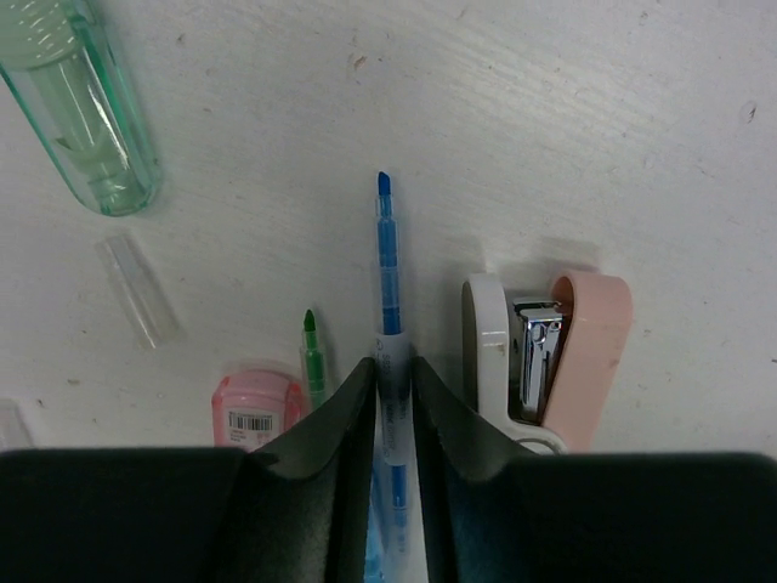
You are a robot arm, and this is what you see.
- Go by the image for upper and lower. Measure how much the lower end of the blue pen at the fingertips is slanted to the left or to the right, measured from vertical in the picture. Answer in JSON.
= {"direction": "right", "degrees": 3}
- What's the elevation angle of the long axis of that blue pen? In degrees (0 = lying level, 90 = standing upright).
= 3 deg
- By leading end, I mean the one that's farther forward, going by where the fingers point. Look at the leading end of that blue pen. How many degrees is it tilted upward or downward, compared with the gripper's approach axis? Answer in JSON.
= {"direction": "up", "degrees": 60}
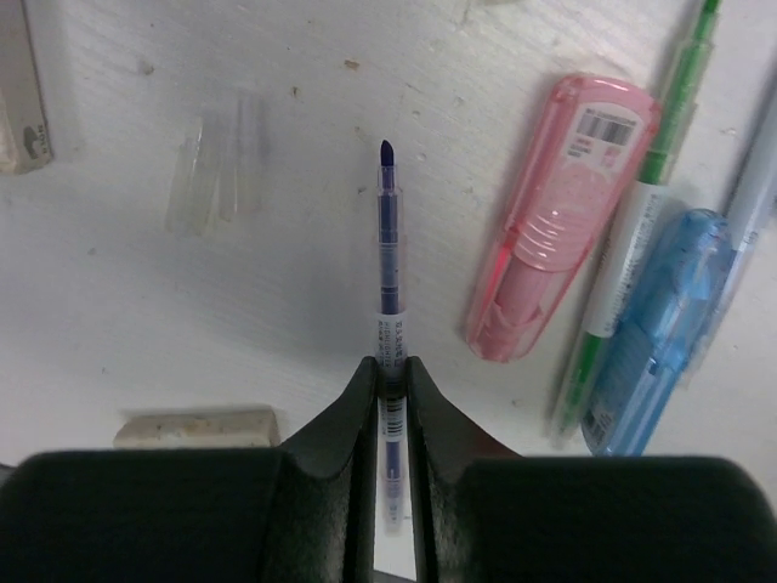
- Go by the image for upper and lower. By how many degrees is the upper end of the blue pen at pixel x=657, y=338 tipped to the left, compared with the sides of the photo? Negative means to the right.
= -26
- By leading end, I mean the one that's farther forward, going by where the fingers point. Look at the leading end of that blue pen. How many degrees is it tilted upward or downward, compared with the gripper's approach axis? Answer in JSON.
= {"direction": "up", "degrees": 64}
